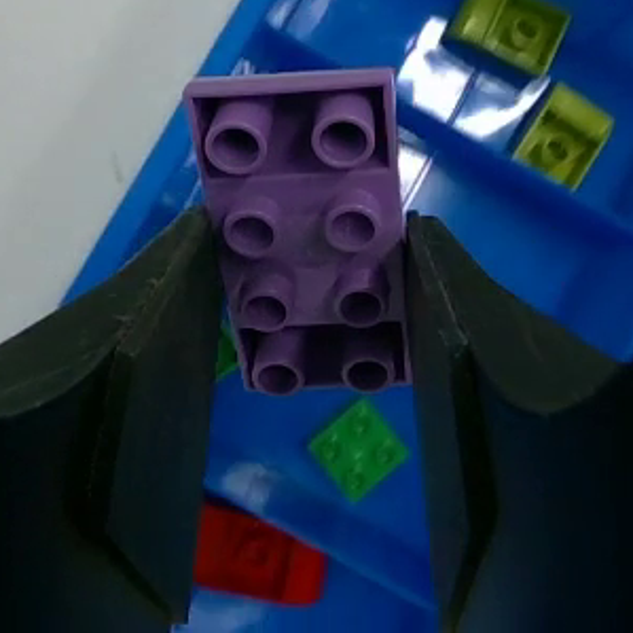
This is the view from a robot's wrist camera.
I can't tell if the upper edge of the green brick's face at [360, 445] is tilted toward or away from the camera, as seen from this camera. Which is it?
toward the camera
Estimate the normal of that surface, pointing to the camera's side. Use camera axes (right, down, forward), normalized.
x=0.06, y=0.07, z=-1.00
